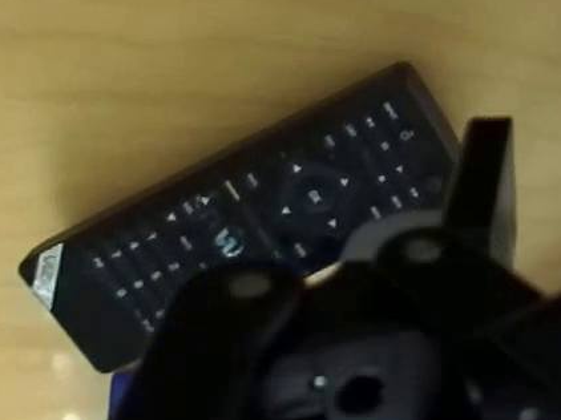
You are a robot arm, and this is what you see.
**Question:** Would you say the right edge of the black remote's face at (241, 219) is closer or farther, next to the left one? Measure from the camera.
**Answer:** closer

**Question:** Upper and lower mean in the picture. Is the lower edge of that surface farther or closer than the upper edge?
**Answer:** farther

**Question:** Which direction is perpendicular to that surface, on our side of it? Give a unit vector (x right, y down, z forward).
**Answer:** x=-0.23, y=0.44, z=-0.87

